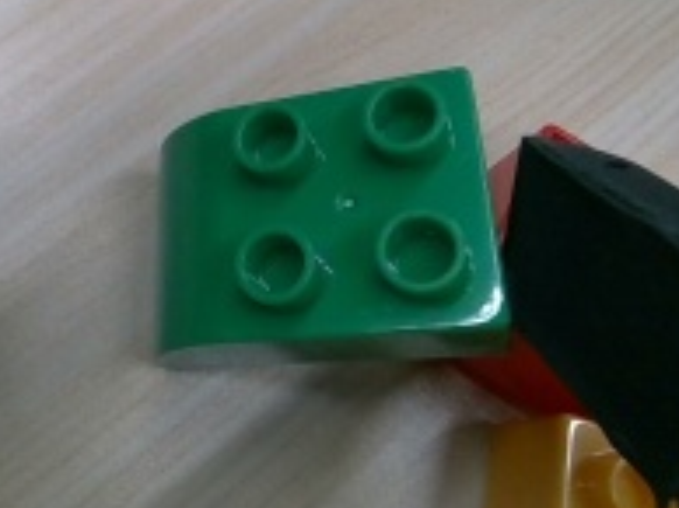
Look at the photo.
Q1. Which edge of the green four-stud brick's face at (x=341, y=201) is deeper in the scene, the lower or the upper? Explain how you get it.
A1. Normal (right, down, forward): x=-0.02, y=-0.22, z=-0.98
Result: upper

